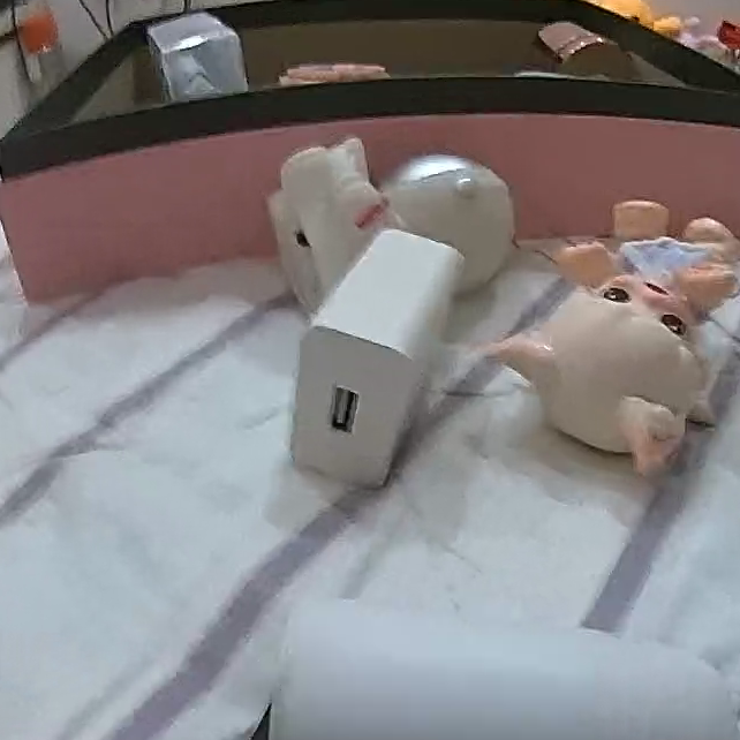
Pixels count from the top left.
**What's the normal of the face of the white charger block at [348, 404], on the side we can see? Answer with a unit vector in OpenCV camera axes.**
(-0.29, 0.49, -0.83)

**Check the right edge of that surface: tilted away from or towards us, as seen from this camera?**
Towards us

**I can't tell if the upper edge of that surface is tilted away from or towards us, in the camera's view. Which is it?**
Towards us

